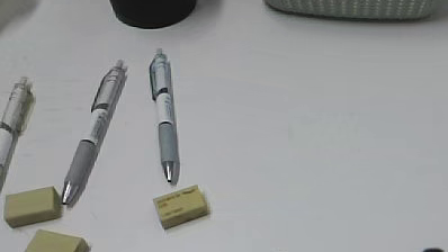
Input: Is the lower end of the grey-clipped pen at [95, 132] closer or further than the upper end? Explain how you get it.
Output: Ends: lower [67, 205]; upper [121, 61]
Axis, upper to lower (right, down, forward): x=-0.15, y=0.75, z=-0.65
Result: Closer
